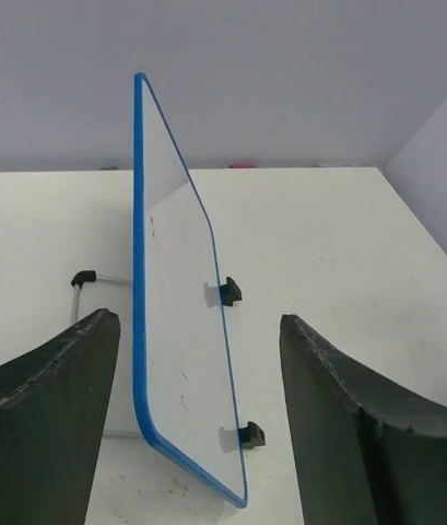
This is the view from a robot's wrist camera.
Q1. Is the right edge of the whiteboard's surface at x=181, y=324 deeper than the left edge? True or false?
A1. true

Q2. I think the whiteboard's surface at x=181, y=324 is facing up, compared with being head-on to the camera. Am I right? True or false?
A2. true

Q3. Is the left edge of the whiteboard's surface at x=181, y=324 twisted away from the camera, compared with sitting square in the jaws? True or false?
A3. false

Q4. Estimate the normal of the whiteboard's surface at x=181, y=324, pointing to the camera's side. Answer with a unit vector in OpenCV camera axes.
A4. x=0.96, y=-0.23, z=-0.13

